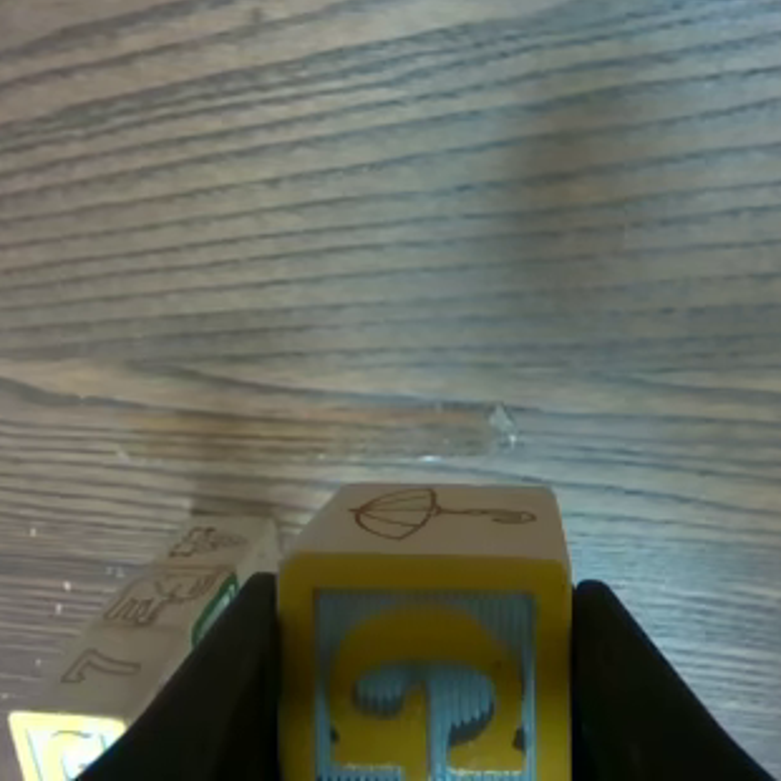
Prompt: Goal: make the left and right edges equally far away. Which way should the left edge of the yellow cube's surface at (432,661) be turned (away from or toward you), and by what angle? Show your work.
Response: Normal (right, down, forward): [-0.19, 0.06, -0.98]
Result: turn it toward me by 9°

